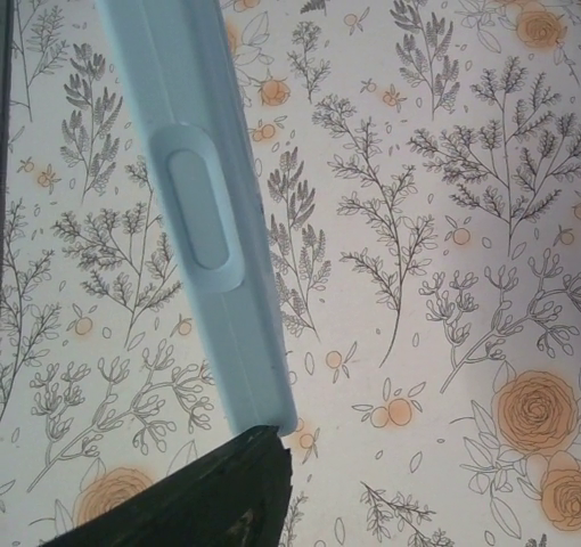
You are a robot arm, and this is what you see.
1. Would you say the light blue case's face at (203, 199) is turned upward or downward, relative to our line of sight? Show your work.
Normal (right, down, forward): [-0.02, 0.37, -0.93]
Result: downward
